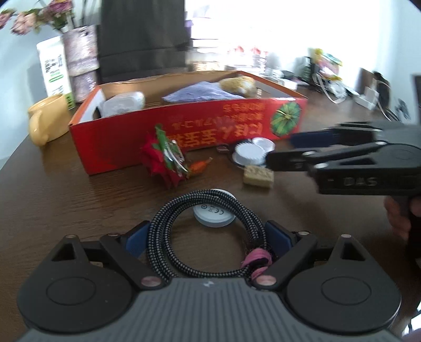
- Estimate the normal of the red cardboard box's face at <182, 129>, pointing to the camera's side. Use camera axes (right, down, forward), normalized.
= x=0.36, y=0.62, z=-0.69
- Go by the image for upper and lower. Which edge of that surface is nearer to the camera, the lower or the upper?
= Upper
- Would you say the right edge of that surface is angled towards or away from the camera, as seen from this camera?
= Away
